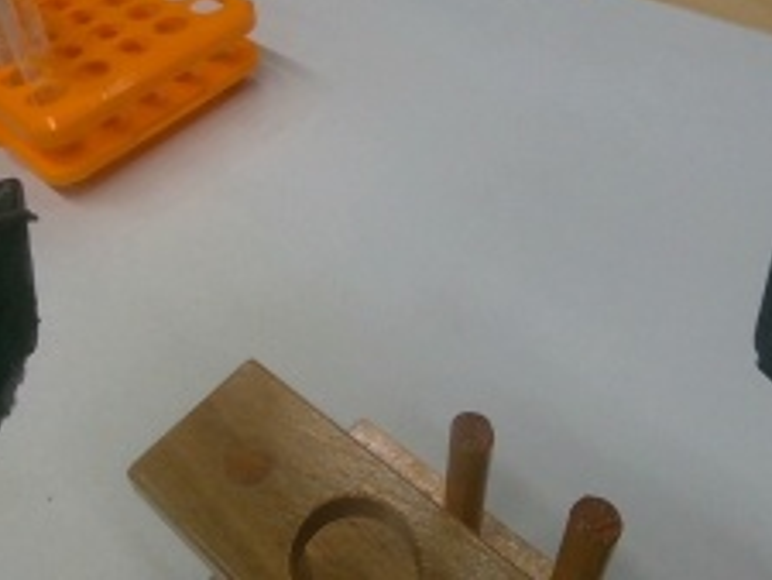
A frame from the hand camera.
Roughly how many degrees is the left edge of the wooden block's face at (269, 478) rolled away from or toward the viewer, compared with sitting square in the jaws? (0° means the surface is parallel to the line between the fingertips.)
6 degrees away from the viewer.
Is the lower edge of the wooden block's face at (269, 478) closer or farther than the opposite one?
Closer.
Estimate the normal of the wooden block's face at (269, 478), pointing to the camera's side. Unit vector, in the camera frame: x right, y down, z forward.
(-0.03, -0.63, -0.78)
